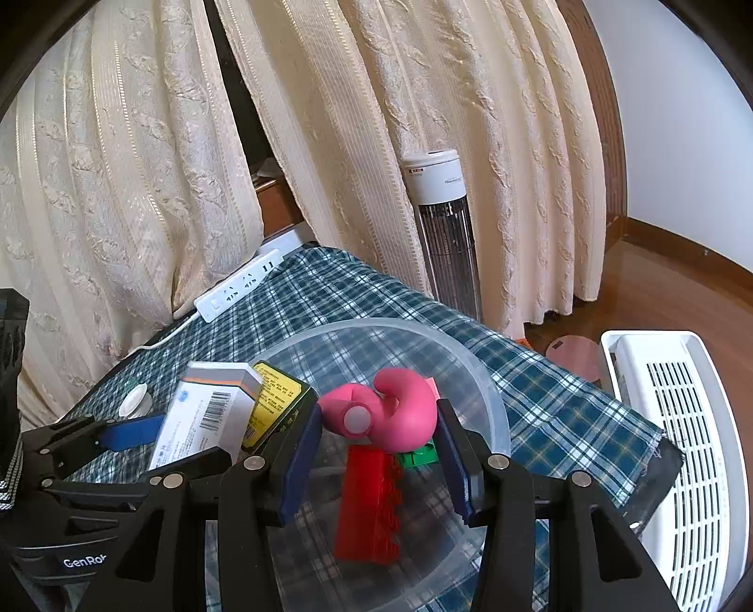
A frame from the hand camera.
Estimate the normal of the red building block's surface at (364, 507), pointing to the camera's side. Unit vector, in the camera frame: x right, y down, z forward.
x=-0.27, y=-0.80, z=-0.53
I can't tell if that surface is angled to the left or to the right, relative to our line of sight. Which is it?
Left.
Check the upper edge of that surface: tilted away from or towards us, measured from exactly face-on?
Away.
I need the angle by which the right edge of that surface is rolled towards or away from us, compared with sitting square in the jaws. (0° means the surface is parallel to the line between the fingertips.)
Towards by 16 degrees.
